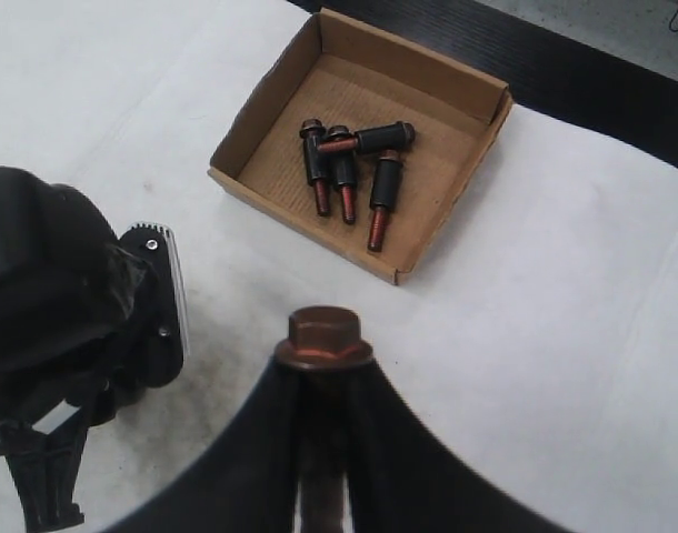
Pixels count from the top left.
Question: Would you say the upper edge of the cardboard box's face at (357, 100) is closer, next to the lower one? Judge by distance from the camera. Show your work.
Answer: Normal (right, down, forward): x=-0.09, y=-0.25, z=-0.96
Result: nope

